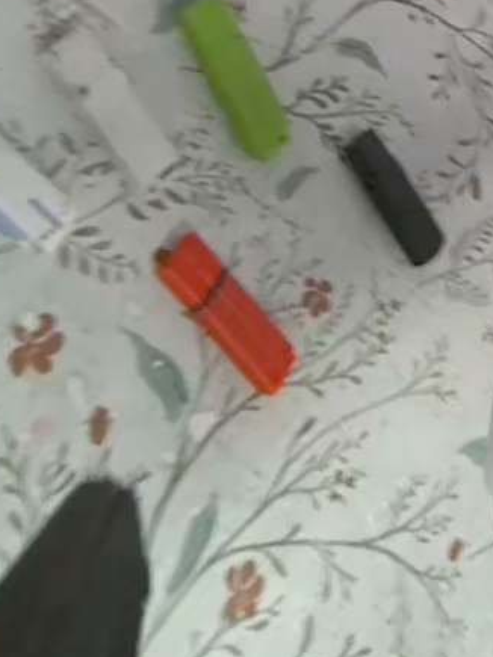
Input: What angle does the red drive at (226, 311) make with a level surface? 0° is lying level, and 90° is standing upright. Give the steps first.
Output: Ends: upper (166, 243); lower (287, 381)
Axis, lower to upper (right, down, forward): x=-0.66, y=-0.68, z=-0.32
Up: x=0.56, y=-0.13, z=-0.81
Result: 1°
